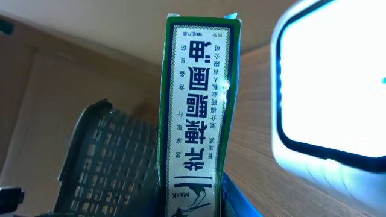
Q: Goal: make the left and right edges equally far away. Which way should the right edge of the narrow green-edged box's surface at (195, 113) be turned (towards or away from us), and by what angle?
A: Turn it 1 degree towards us.
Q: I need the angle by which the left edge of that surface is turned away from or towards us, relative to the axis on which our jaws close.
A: 0 degrees.
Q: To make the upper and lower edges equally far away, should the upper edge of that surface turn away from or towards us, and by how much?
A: Turn it 3 degrees away from us.
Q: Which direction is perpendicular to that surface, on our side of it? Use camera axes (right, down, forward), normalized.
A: (0.01, 0.03, -1.00)
